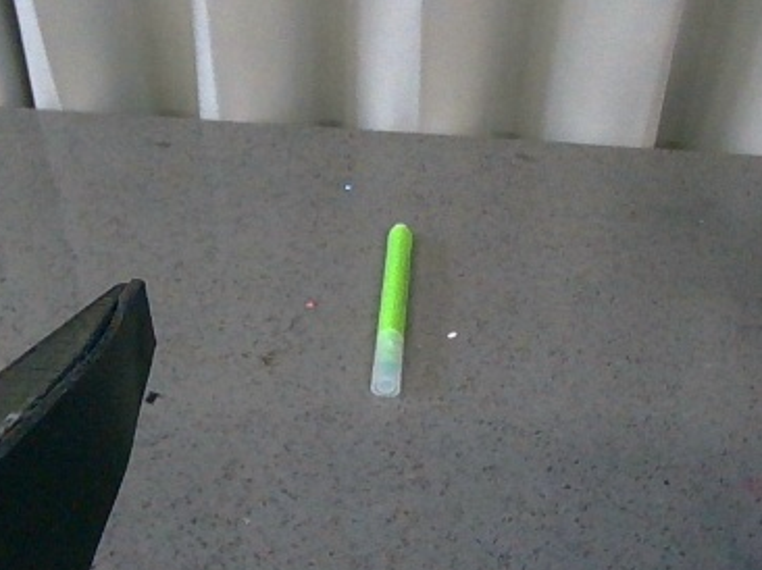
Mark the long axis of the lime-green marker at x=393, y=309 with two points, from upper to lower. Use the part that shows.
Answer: x=401, y=225 and x=385, y=396
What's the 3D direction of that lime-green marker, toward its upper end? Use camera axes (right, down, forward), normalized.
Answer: [0.08, -0.69, 0.72]
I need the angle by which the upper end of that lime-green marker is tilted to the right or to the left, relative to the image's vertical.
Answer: 5 degrees to the right.
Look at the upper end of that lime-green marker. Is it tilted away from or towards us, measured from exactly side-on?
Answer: Away from us.
